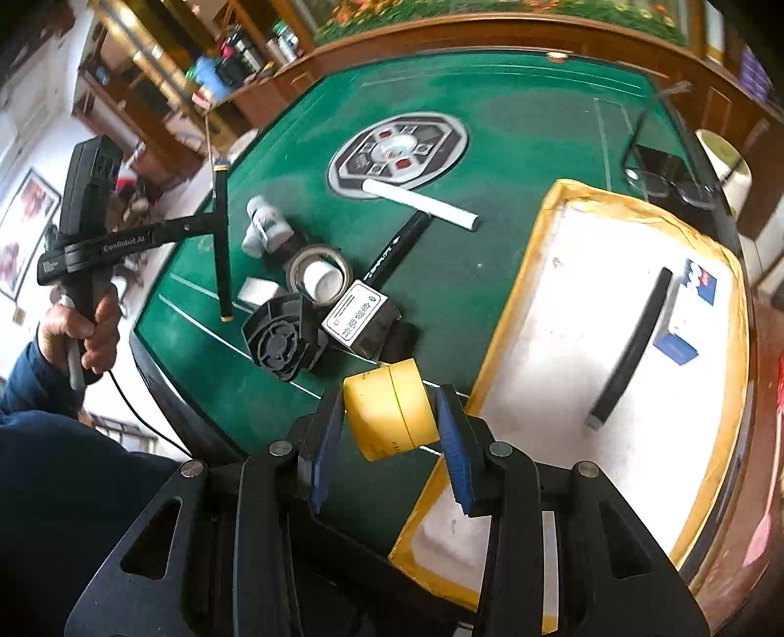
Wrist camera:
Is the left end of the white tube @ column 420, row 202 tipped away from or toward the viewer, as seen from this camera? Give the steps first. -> Ends: left column 362, row 183; right column 477, row 225
Axis, right to left (right, down, forward): (-0.71, -0.49, 0.51)
Result: away from the viewer
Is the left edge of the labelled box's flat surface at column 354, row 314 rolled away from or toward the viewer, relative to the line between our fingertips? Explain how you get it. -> Normal (right, down, forward): (-0.32, -0.39, -0.86)
Line between the fingertips: (1.00, 0.00, 0.02)
Result: away from the viewer
